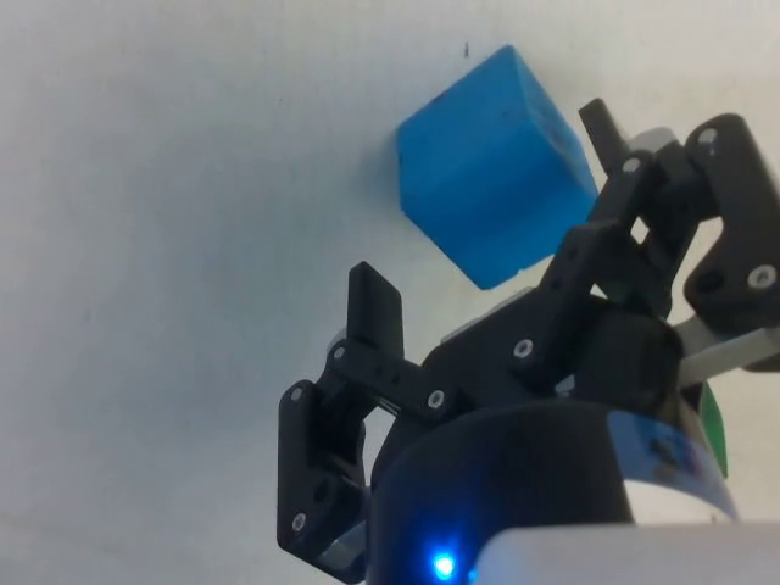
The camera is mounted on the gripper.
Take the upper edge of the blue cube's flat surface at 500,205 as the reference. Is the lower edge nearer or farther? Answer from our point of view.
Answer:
Farther.
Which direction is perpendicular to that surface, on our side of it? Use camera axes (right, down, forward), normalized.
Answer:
[-0.04, 0.69, -0.73]
